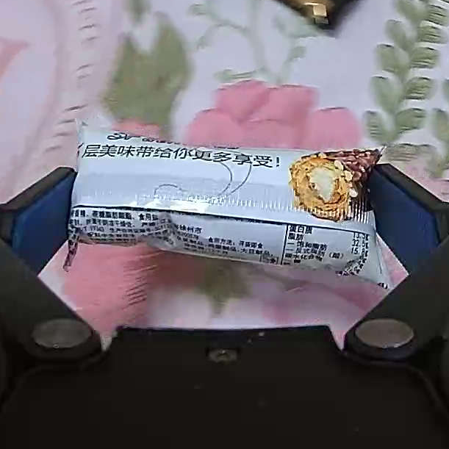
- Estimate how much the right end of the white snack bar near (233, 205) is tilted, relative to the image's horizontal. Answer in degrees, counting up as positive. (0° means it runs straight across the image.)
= -6
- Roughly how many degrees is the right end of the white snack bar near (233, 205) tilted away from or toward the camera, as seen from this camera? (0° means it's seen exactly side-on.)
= 0 deg
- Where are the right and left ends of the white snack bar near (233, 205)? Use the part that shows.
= (398, 218) and (69, 183)
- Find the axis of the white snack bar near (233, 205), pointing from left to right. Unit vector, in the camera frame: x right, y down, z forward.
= x=0.99, y=0.11, z=-0.01
